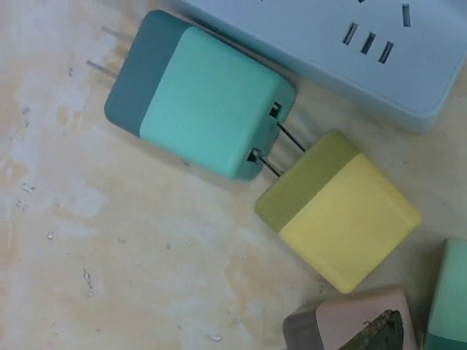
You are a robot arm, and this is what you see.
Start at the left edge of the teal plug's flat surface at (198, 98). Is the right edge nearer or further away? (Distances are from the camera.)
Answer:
Nearer.
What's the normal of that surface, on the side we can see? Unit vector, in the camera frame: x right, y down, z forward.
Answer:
x=-0.32, y=-0.03, z=-0.95
